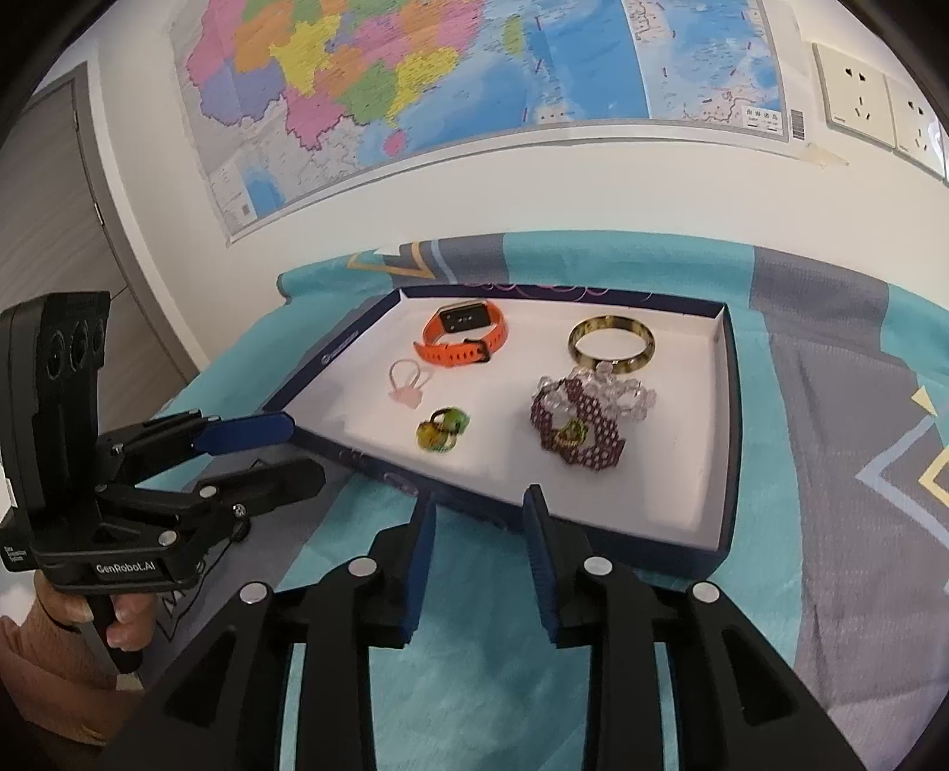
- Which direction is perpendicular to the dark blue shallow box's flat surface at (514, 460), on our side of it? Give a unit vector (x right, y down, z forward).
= [-0.24, -0.74, -0.63]
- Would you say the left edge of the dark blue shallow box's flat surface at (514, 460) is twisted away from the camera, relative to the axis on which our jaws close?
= yep
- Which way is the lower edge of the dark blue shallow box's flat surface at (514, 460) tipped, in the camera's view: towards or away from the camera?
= towards
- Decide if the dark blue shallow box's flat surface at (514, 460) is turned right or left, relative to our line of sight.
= left
